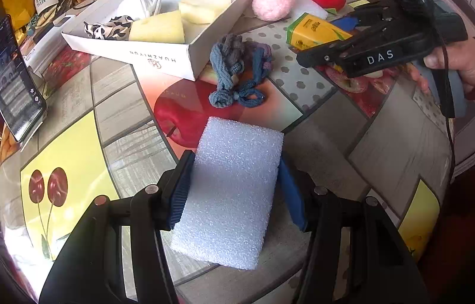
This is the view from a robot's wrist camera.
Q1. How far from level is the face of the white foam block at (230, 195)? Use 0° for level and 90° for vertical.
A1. 3°

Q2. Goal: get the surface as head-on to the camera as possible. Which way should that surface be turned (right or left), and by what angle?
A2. Turn it 2° right

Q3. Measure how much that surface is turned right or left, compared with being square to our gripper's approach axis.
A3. 2° left

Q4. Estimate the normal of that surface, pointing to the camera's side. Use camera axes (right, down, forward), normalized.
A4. [0.00, -0.28, -0.96]

